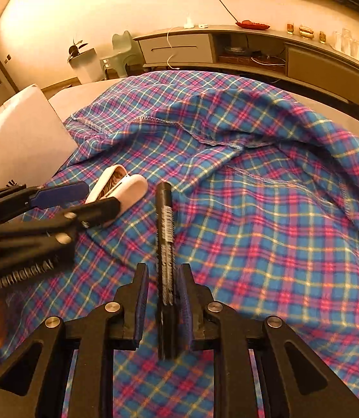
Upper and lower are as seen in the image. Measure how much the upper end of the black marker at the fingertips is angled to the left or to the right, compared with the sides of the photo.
1° left

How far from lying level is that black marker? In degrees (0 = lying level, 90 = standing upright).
2°

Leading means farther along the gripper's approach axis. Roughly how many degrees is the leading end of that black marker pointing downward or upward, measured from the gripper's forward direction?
46° up

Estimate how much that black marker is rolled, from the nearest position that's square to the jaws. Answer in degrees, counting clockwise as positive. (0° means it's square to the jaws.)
-1

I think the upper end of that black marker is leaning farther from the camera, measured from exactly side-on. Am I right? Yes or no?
yes

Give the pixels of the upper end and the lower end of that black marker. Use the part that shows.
(163, 182) and (168, 359)

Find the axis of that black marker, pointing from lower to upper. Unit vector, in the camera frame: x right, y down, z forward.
[-0.06, -0.85, 0.52]

